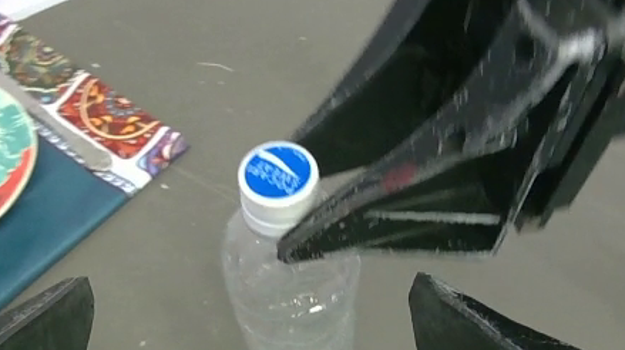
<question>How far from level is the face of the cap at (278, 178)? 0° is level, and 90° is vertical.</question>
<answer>10 degrees</answer>
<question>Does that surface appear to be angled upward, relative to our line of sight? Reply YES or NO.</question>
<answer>YES</answer>
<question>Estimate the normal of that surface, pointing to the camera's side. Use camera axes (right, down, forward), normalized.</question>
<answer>[0.02, -0.57, -0.82]</answer>
